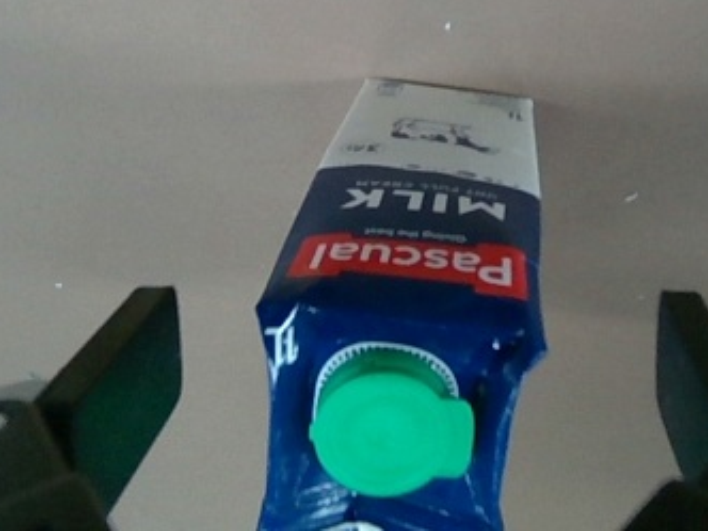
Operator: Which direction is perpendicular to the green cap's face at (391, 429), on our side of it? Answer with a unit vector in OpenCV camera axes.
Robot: (-0.08, 0.40, -0.91)
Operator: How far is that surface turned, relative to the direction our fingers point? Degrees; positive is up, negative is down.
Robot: -3
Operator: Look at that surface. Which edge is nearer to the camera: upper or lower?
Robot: Upper.
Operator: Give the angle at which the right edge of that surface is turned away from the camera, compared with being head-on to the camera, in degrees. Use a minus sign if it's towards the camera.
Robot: -2
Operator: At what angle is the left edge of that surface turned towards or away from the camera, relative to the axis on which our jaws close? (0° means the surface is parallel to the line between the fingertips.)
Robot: 3 degrees towards.
